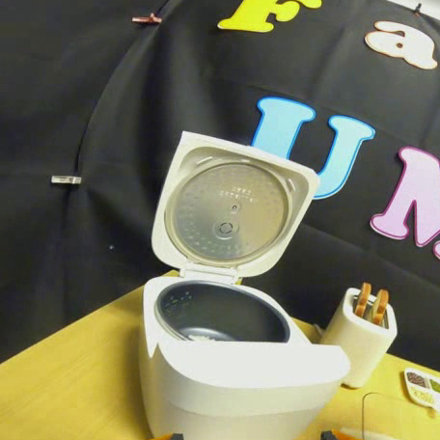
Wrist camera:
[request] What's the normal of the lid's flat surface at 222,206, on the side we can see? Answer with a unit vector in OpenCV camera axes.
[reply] [0.18, 0.39, -0.90]
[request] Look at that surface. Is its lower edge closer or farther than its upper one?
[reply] Farther.
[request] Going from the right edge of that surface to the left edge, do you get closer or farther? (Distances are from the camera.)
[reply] Closer.
